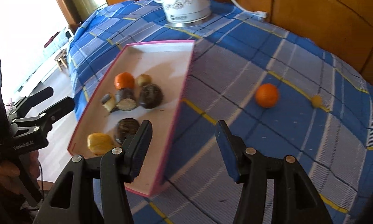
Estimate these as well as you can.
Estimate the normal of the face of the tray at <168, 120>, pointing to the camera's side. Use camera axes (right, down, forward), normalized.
x=-0.16, y=-0.46, z=-0.87
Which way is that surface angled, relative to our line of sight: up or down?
Up
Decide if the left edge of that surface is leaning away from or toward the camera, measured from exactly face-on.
Away
